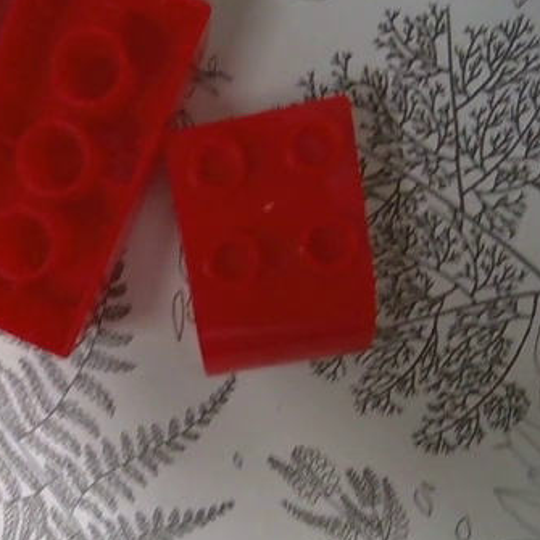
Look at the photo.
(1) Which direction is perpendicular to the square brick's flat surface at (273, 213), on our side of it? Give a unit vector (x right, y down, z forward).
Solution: (0.15, 0.12, -0.98)
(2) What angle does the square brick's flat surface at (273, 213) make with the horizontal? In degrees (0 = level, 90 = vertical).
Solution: 4 degrees
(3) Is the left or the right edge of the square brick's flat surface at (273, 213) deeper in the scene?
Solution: right
